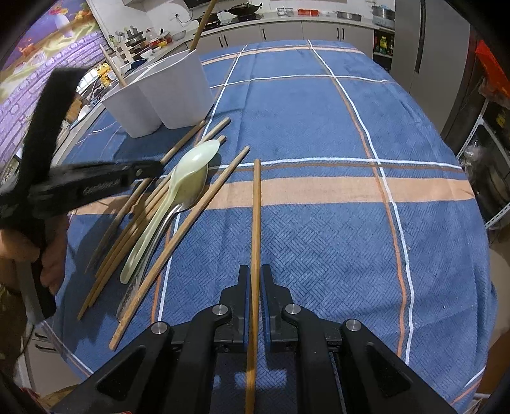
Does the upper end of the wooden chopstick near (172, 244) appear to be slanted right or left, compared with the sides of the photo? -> Right.
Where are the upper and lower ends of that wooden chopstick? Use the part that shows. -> (248, 146) and (110, 348)
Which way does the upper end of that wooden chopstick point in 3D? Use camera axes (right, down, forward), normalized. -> [0.53, -0.78, 0.35]
